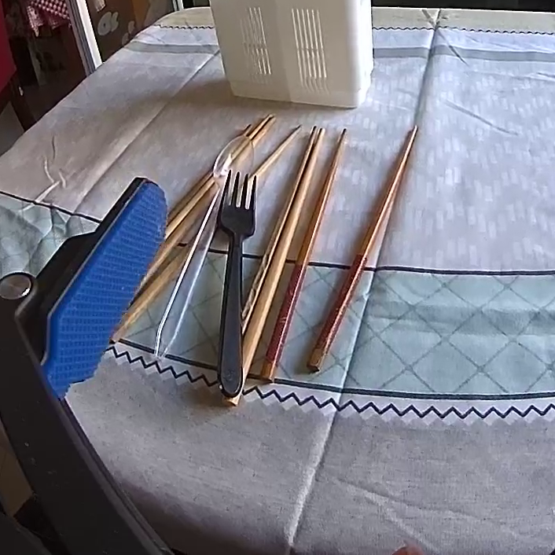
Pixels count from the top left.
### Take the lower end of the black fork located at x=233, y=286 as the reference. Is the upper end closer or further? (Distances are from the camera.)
further

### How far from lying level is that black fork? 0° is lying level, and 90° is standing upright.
2°

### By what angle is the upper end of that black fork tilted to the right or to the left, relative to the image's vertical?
right by 3°

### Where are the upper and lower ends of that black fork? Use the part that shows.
x=240, y=171 and x=230, y=400

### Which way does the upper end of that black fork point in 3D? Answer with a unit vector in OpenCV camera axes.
x=-0.01, y=-0.78, z=0.63

